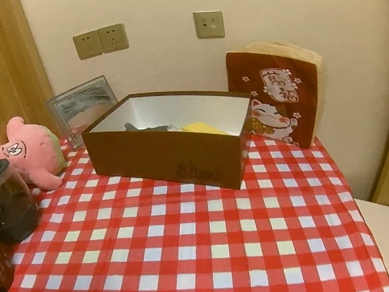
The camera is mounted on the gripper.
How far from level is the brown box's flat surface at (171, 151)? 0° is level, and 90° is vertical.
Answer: 89 degrees
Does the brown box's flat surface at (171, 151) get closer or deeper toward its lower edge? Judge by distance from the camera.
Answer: Deeper
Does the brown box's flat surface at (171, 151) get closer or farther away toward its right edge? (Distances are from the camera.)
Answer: Closer
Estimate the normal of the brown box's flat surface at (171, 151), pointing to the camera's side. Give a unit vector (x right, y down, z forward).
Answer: (-0.27, 0.50, -0.82)
